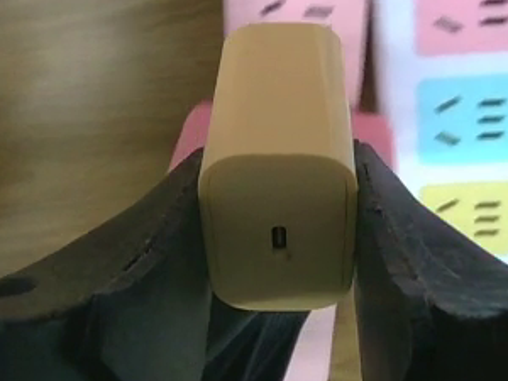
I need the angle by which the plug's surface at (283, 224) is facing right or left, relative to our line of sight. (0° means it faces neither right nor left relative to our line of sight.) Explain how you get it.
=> Normal (right, down, forward): x=-0.05, y=0.62, z=-0.78
Result: Left by 1 degree
